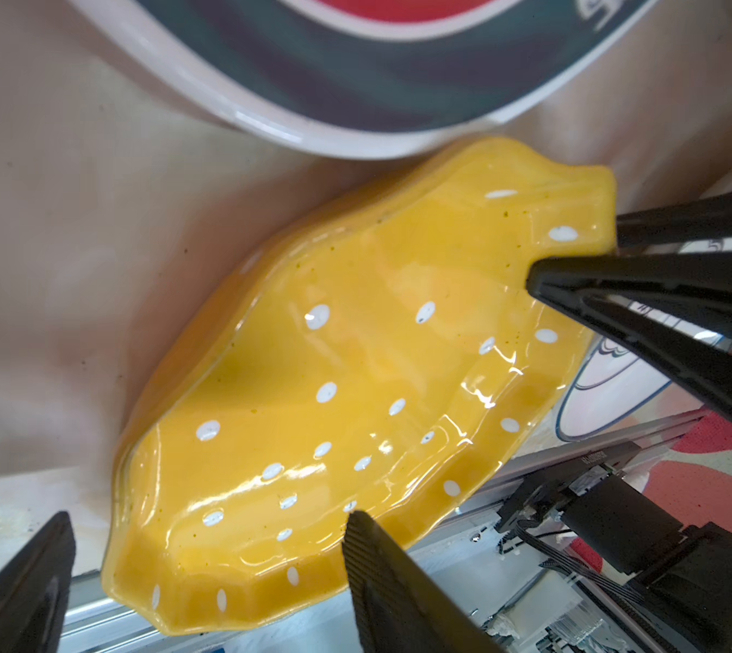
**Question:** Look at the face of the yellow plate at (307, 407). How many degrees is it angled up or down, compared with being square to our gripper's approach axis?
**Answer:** down by 4 degrees

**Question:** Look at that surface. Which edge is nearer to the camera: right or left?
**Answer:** left

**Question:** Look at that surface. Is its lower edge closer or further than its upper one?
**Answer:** further

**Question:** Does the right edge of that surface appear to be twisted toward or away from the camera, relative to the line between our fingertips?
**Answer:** away

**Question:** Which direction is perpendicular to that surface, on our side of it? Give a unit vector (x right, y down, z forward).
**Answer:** [0.62, 0.49, -0.61]

